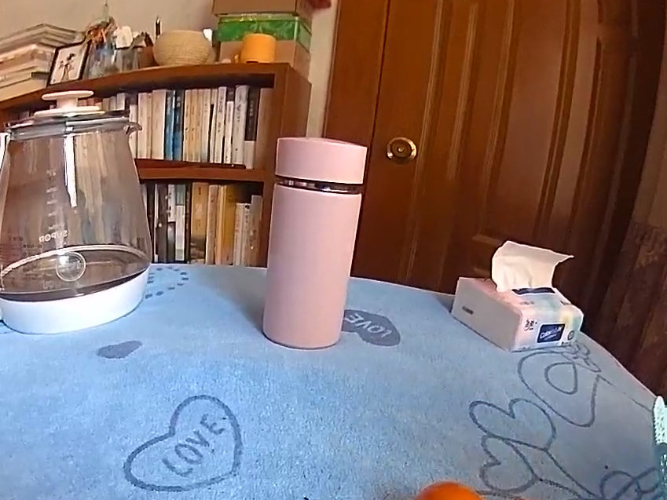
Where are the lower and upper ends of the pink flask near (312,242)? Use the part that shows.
(307,348) and (316,137)
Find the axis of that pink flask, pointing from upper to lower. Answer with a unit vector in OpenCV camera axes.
(-0.07, 0.97, 0.23)
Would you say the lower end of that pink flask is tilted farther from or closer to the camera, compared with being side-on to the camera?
farther
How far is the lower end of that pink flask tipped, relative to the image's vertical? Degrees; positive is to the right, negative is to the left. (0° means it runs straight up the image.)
-2
